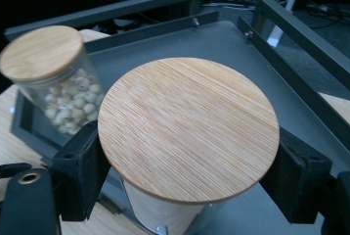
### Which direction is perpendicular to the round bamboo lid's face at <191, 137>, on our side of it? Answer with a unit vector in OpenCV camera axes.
(0.05, -0.56, -0.83)

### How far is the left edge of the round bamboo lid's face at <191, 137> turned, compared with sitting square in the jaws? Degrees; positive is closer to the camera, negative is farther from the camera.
-1

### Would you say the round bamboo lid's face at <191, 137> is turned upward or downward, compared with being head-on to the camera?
Up

